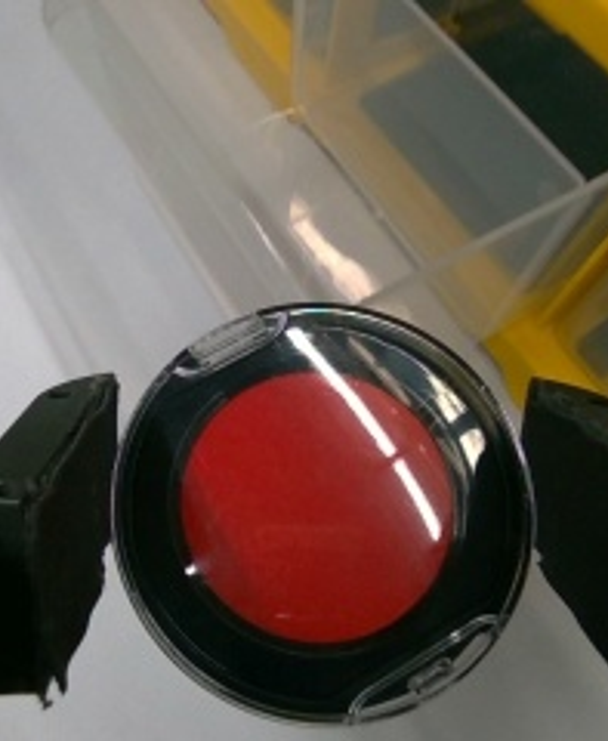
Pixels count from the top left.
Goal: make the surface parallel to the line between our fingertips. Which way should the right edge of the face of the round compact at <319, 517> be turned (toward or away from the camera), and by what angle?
Turn it 2 deg away from the camera.
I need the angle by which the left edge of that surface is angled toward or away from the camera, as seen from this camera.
4 deg toward the camera.
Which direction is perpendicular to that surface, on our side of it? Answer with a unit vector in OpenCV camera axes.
x=0.05, y=-0.34, z=-0.94
